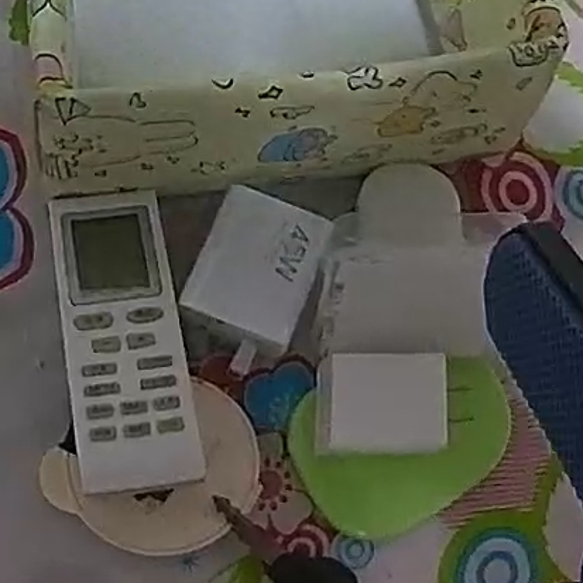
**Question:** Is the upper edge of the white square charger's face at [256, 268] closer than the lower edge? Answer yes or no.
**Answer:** no

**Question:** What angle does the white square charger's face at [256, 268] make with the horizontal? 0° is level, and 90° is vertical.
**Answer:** 3 deg

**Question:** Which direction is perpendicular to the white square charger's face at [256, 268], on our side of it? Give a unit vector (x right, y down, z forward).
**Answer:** x=0.15, y=-0.26, z=-0.95

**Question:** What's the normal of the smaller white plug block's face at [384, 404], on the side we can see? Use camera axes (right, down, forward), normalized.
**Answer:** x=0.19, y=-0.30, z=-0.94

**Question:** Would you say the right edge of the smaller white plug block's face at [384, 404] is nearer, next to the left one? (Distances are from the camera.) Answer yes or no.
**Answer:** no

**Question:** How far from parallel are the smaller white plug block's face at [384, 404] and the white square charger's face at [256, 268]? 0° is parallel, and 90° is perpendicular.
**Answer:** 3 deg

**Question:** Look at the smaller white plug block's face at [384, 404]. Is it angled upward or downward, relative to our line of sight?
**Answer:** up

